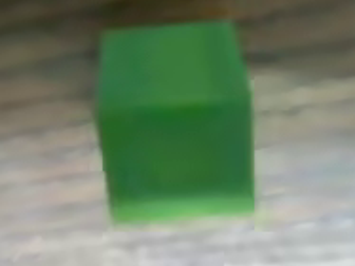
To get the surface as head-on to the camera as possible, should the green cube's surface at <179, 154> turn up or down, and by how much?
turn it up by 30°
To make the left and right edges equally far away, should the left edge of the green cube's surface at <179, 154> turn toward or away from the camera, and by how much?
turn it away from the camera by 3°
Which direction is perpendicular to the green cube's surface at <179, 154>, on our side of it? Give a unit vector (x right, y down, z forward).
[0.04, 0.48, -0.88]
